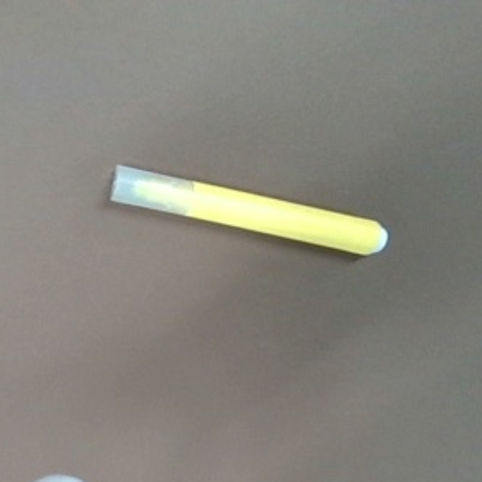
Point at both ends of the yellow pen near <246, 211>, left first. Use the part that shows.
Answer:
<113, 183> and <387, 241>
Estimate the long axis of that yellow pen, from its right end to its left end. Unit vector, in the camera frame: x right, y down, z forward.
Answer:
[-0.93, -0.21, -0.31]
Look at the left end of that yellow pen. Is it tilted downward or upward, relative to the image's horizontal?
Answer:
up
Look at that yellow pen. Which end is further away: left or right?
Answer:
right
